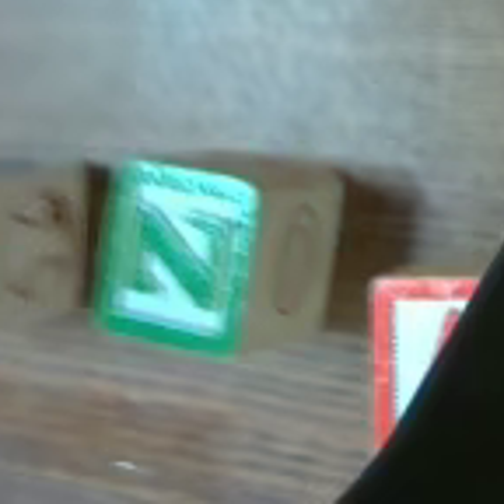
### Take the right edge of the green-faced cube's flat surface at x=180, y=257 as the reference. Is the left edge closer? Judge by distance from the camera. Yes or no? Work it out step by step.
Normal (right, down, forward): x=-0.55, y=0.12, z=-0.83
Result: No

